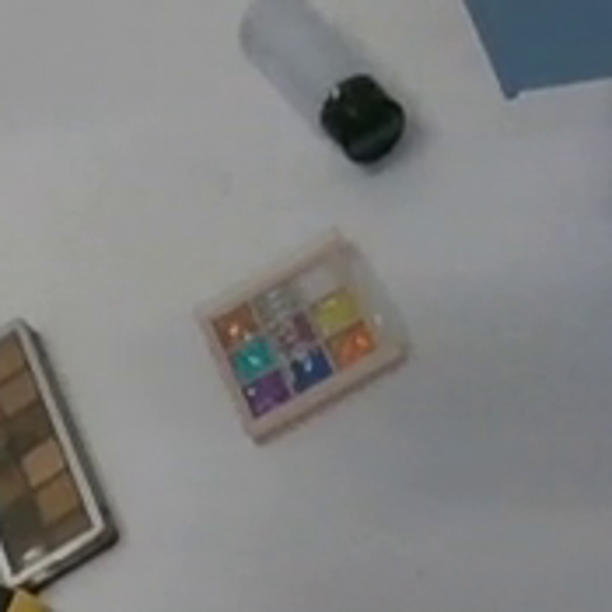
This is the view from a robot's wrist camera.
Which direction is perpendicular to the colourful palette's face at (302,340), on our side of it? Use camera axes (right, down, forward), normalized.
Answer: x=-0.35, y=-0.53, z=-0.78
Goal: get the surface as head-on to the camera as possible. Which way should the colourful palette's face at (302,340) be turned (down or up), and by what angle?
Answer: Turn it 33° down
